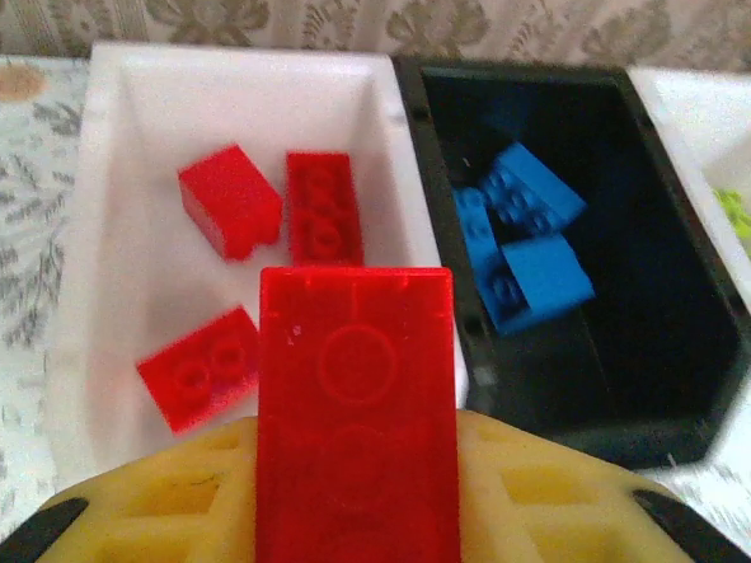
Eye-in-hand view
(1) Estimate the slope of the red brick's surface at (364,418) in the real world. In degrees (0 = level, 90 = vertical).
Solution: 16 degrees
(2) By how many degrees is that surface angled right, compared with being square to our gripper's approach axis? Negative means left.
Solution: 4
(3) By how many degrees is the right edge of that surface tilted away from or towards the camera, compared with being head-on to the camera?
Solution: 4 degrees away from the camera
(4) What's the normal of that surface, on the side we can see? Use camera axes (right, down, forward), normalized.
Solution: (0.09, -0.14, -0.99)
